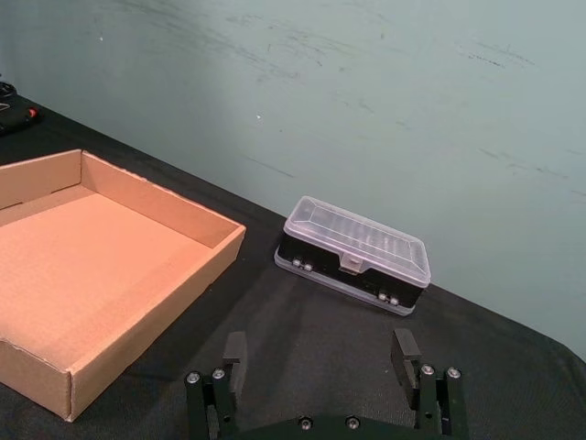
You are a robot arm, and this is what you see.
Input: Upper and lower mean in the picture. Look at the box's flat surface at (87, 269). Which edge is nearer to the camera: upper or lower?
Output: lower
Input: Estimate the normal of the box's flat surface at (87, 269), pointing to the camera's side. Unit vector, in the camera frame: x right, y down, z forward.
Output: [0.31, -0.84, -0.45]
